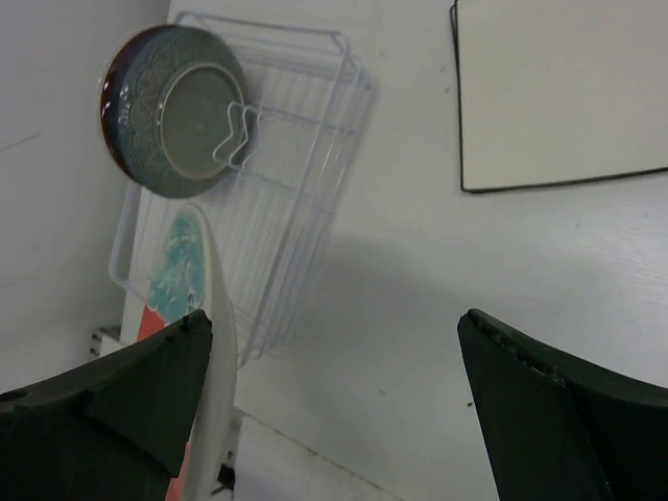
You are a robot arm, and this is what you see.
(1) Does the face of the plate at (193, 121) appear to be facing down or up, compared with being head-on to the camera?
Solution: Down.
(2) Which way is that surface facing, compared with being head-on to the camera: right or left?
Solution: Right.
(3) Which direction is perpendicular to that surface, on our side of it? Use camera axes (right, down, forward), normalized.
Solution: (0.81, 0.38, -0.44)
